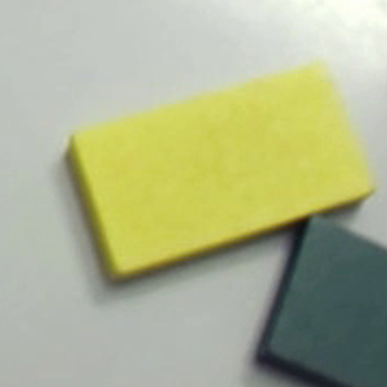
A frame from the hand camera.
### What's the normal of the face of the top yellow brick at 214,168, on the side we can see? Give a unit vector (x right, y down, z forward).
(0.23, -0.27, -0.93)

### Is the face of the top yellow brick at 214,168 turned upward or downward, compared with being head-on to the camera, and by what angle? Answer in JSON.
{"direction": "up", "degrees": 18}

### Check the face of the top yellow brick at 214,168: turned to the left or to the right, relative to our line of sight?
right

